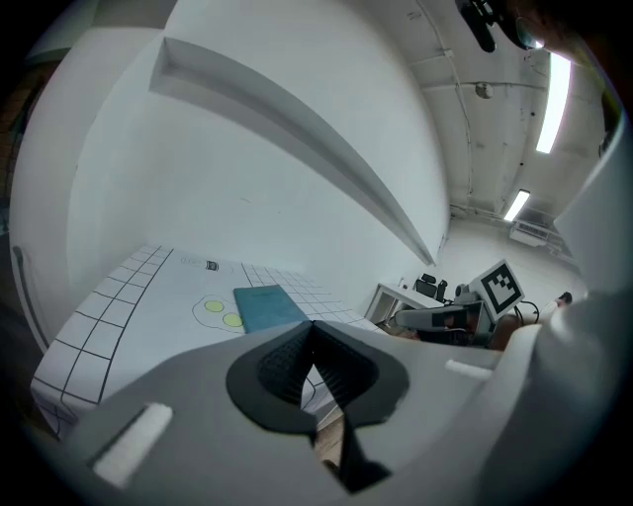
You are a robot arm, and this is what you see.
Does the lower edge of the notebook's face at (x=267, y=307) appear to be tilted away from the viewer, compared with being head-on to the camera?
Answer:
no
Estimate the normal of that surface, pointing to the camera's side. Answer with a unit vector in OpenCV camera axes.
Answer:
(0.18, -0.96, -0.23)
